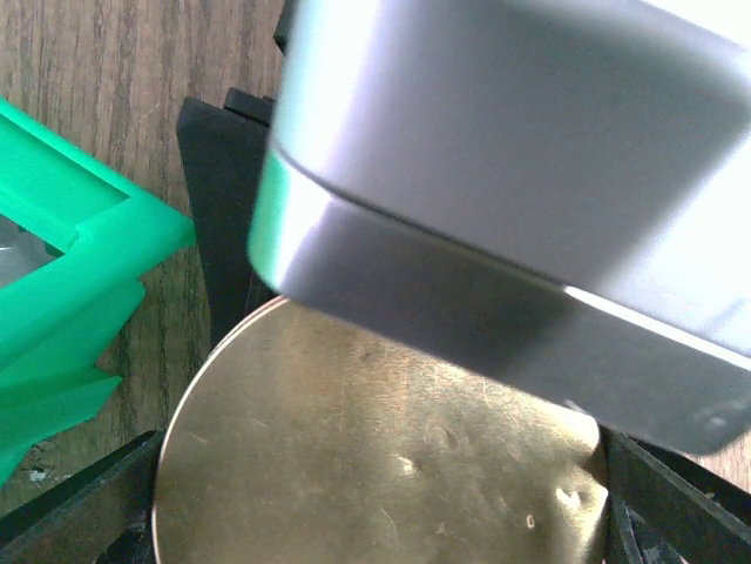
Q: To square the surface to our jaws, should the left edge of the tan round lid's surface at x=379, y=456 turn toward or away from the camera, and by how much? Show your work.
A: Normal (right, down, forward): (0.06, -0.02, -1.00)
Line between the fingertips: (1.00, -0.01, -0.02)
Result: turn it 4° away from the camera
